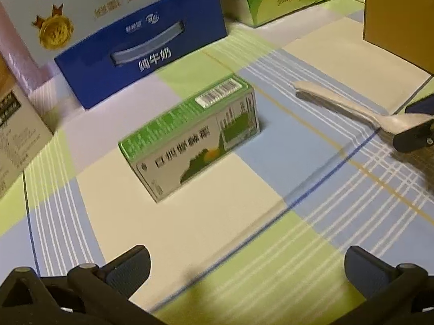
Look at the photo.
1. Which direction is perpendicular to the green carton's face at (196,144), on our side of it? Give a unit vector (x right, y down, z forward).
[0.56, 0.55, -0.62]
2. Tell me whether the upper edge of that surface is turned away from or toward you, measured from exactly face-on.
toward me
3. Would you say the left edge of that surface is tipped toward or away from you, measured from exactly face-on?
toward me
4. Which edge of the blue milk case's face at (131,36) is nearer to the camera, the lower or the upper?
the upper edge
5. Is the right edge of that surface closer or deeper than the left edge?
deeper
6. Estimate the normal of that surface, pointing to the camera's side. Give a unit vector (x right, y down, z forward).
[0.52, 0.55, -0.65]
